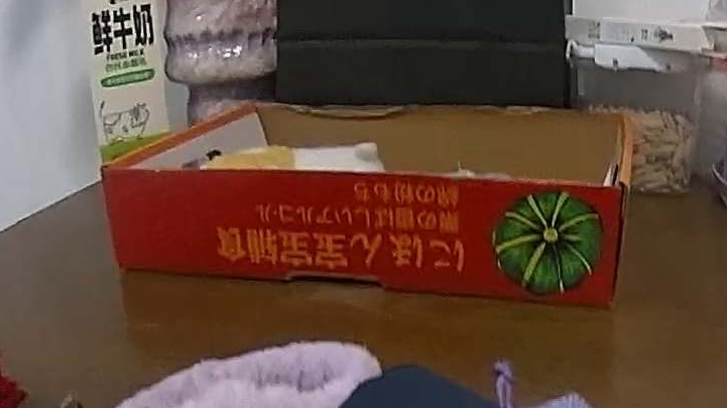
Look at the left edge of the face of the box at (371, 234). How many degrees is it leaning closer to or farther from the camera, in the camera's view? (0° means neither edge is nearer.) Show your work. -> Normal (right, down, forward): [-0.32, 0.33, -0.89]
Result: 20° farther
